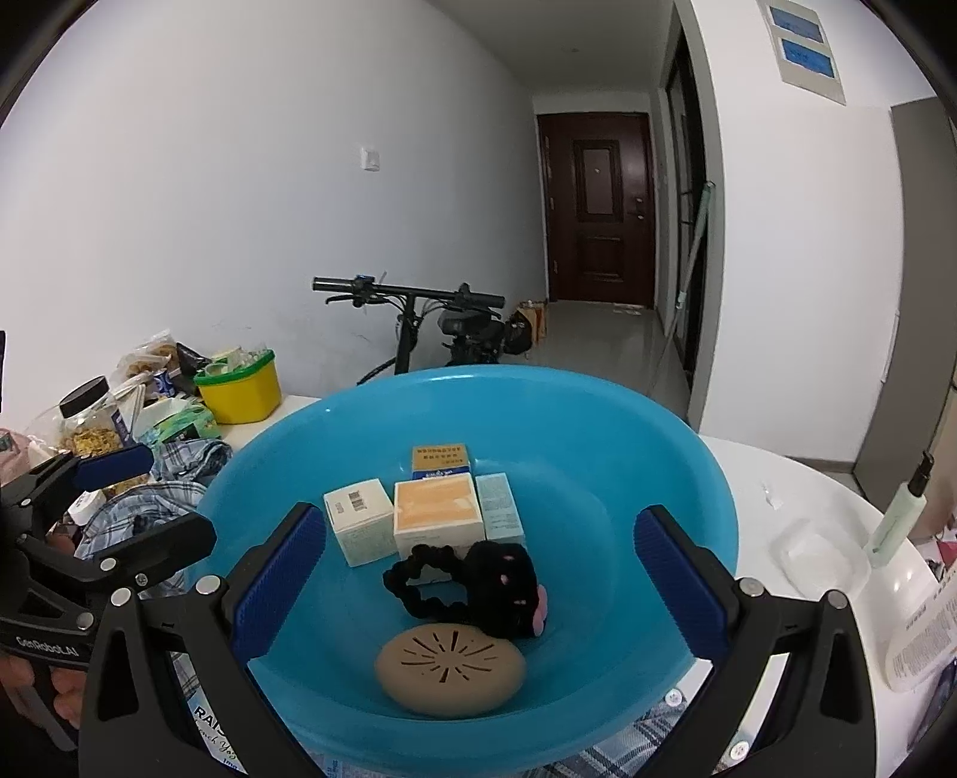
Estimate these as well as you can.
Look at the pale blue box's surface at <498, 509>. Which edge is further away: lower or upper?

upper

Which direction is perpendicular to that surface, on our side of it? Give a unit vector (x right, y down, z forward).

x=-0.09, y=-0.92, z=-0.39

